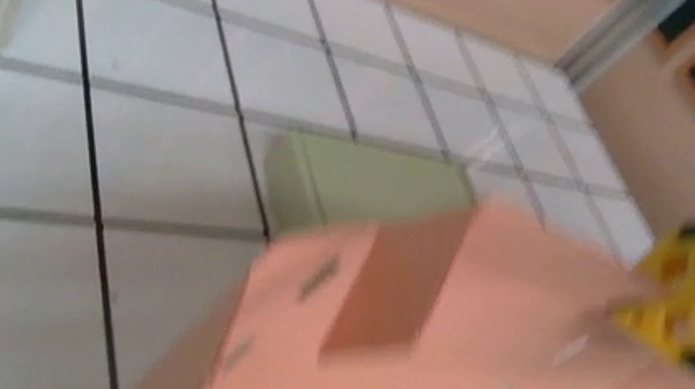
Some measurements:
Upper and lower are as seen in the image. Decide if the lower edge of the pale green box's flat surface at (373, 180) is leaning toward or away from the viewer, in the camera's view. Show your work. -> Normal (right, down, forward): (0.53, -0.57, -0.63)
Result: Toward.
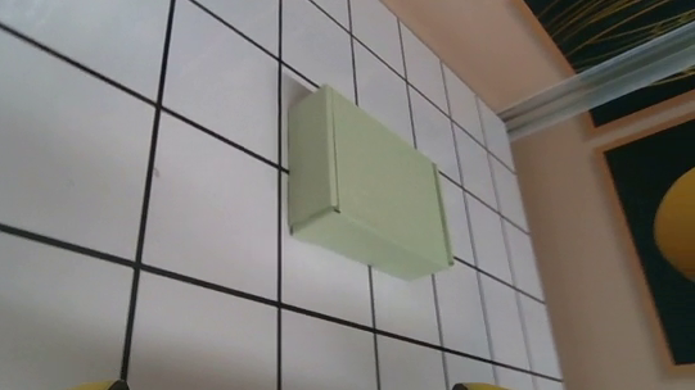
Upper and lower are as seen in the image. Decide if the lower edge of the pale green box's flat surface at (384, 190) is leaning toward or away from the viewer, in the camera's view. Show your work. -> Normal (right, down, forward): (0.77, -0.34, -0.54)
Result: Toward.
